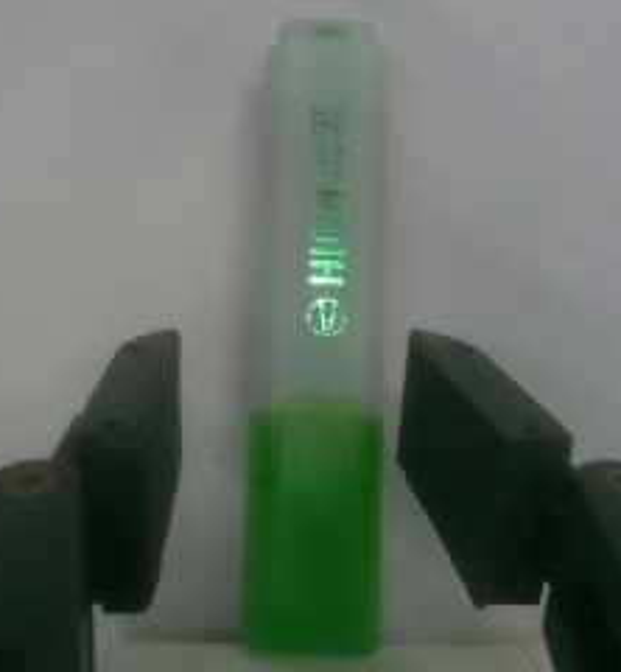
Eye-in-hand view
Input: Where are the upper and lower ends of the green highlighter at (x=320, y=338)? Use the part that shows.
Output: (x=338, y=20) and (x=301, y=655)
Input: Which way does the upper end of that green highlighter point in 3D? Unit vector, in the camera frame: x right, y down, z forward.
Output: [0.06, -0.97, 0.22]
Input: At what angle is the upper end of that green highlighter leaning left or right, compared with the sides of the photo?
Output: 3 degrees right
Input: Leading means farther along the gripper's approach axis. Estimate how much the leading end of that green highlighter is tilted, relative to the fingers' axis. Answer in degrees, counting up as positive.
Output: 60
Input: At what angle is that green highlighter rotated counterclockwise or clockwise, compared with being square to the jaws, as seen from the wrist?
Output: 5 degrees clockwise
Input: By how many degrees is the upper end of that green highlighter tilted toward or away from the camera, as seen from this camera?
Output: 16 degrees away from the camera
